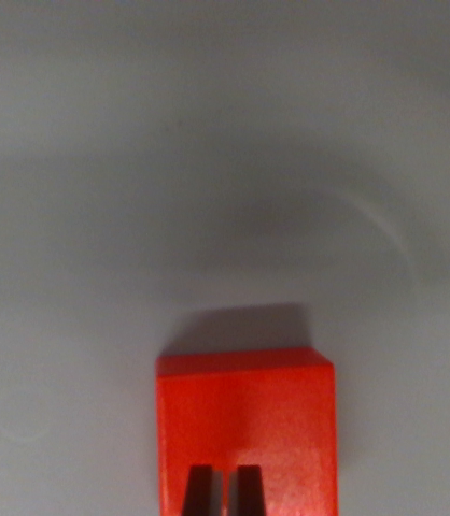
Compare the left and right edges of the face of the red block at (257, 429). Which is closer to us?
Left
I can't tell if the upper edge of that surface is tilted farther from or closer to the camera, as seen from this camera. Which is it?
Closer
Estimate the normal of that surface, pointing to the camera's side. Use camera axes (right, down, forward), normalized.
[0.12, 0.08, -0.99]
